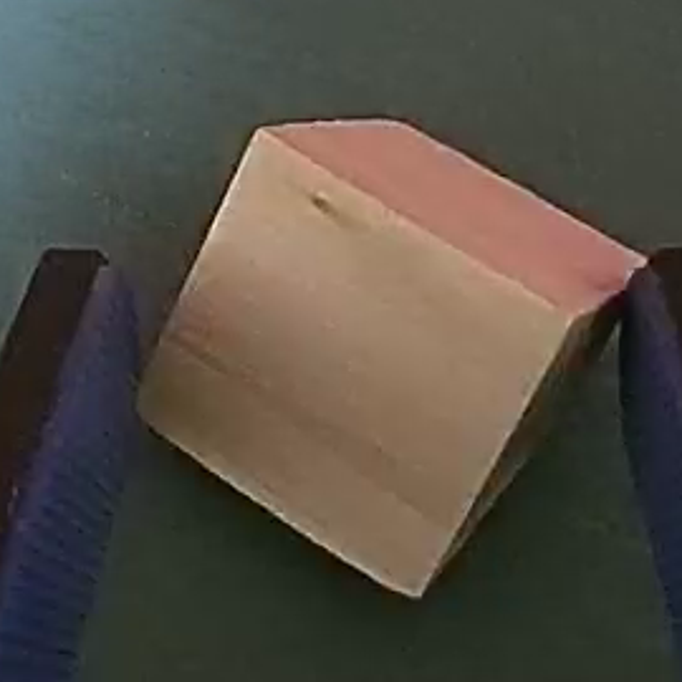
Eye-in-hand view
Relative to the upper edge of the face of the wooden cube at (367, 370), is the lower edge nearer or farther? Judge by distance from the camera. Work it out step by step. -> Normal (right, down, forward): (-0.39, 0.32, -0.86)
Result: Farther
